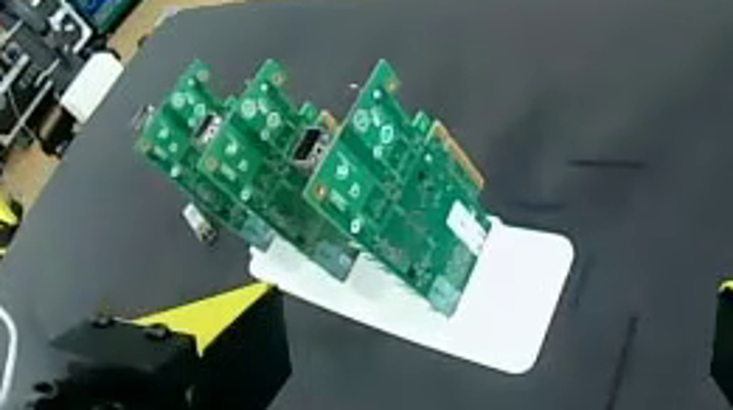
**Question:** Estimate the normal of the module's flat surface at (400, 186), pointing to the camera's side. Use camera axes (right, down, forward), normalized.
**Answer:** [0.73, 0.17, -0.67]

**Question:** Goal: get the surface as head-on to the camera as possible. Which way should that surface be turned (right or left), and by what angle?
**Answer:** turn it 50° left

